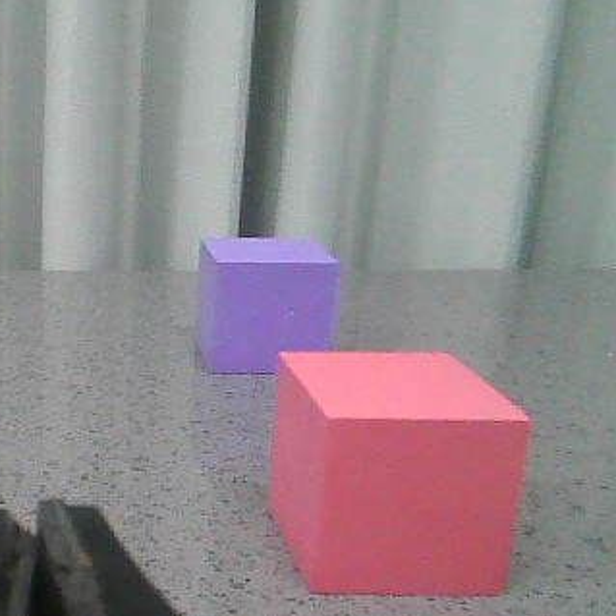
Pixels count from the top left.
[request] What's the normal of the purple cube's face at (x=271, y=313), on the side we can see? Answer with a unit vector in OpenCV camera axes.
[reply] x=0.24, y=0.30, z=-0.92
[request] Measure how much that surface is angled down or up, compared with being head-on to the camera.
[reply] down by 18°
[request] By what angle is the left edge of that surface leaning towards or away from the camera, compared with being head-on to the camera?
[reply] towards by 12°
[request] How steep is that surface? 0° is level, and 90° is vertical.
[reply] 89°
